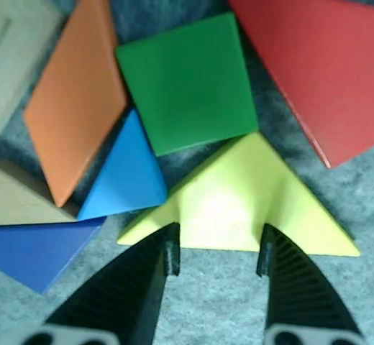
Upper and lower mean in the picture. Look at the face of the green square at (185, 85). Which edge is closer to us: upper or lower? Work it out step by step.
Normal (right, down, forward): (-0.15, 0.48, -0.86)
Result: the upper edge

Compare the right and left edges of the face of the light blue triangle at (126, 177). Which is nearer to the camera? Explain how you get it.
Normal (right, down, forward): (-0.11, 0.53, -0.84)
Result: the right edge

